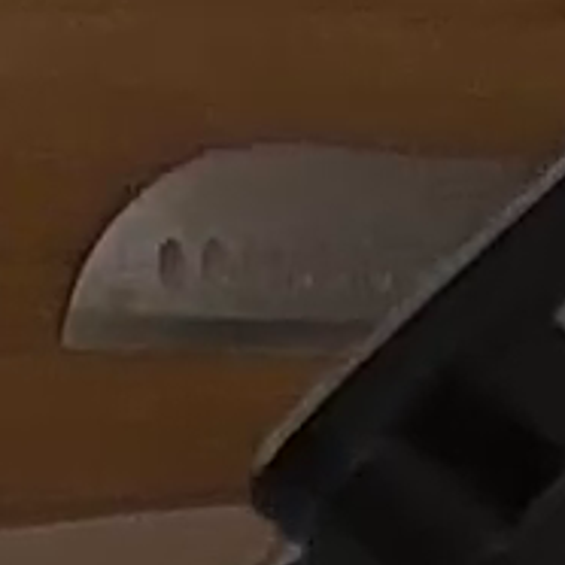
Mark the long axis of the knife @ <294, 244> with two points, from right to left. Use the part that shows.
<537, 194> and <53, 304>
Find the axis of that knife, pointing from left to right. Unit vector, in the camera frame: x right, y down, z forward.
x=0.84, y=-0.22, z=0.49
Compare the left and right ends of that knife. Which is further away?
Right
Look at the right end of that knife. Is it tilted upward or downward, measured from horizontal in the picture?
Up
